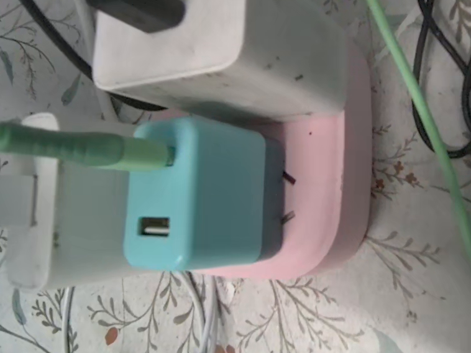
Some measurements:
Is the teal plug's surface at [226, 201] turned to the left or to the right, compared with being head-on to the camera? right
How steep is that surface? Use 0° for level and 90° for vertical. 88°
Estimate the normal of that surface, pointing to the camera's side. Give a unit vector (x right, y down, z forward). (0.73, -0.02, -0.68)
